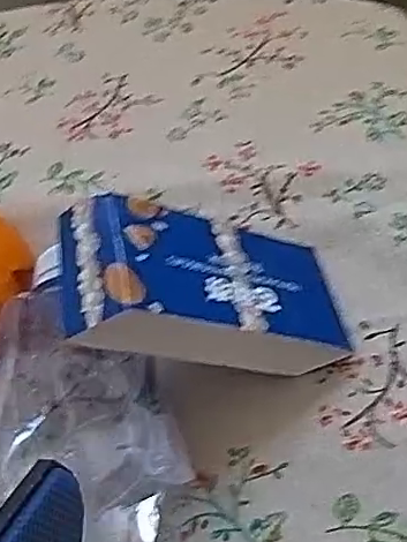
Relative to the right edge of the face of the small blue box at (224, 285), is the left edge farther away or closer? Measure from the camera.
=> closer
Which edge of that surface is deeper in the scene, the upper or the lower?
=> the upper edge
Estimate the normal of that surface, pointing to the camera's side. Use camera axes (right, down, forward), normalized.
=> [0.44, -0.67, -0.60]
